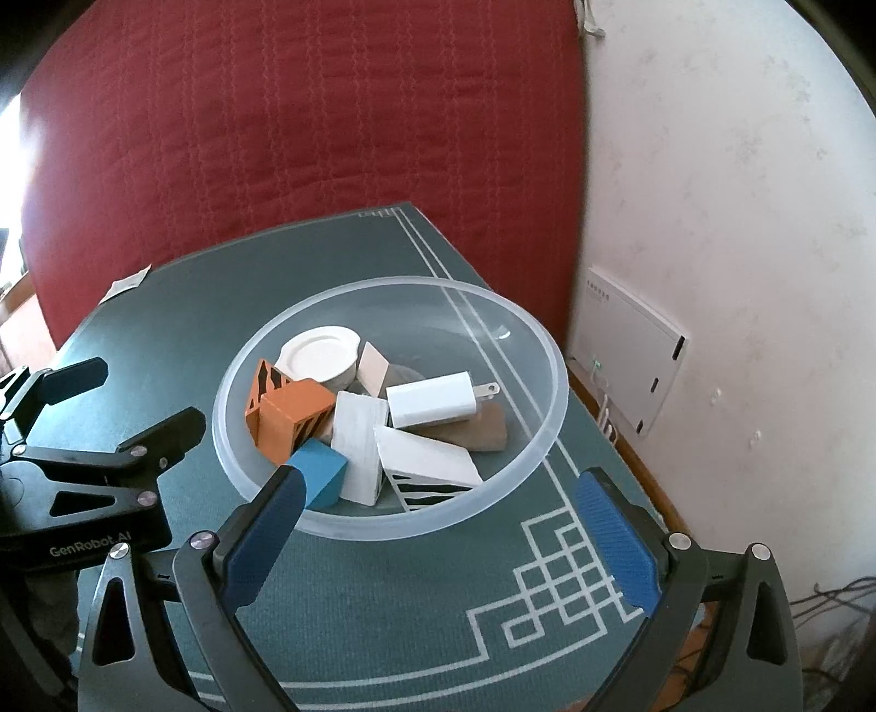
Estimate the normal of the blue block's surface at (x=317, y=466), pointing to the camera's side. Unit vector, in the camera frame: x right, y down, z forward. x=-0.04, y=-0.78, z=-0.63
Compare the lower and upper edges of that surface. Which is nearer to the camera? The lower edge
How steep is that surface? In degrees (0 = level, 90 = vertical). 3 degrees
